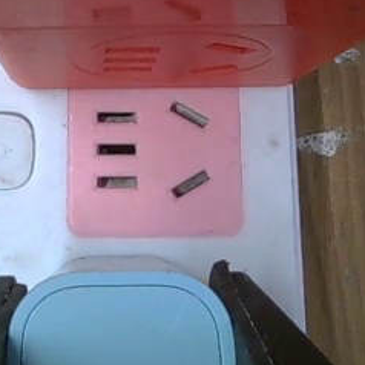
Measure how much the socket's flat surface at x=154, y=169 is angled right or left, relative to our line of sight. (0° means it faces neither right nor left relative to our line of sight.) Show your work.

Normal (right, down, forward): (0.13, -0.11, -0.99)
Result: 5° right

